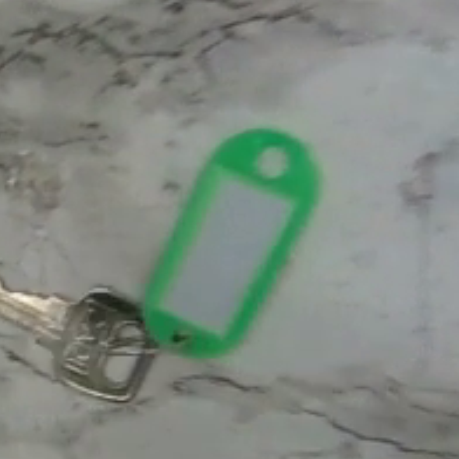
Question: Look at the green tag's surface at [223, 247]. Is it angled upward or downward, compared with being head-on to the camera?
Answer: downward

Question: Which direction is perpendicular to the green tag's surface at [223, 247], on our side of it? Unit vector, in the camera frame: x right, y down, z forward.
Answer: [-0.07, 0.15, -0.99]

